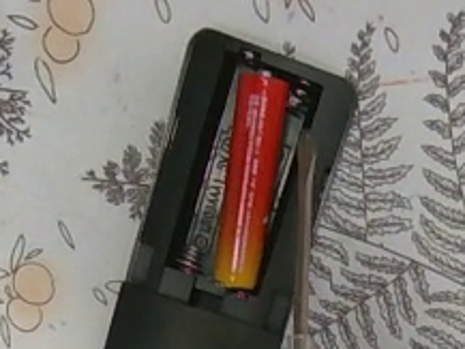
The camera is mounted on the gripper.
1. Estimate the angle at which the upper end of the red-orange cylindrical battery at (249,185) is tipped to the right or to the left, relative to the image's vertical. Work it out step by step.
Ends: upper (266,72); lower (234,289)
Result: 8° right.
